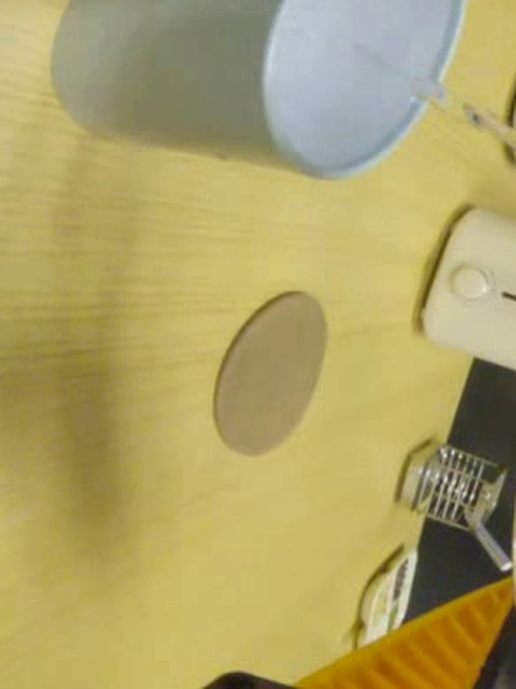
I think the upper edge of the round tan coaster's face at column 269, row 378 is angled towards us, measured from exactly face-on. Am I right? yes
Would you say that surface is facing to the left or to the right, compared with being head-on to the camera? right
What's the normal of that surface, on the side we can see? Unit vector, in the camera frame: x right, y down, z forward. [0.74, 0.32, -0.59]
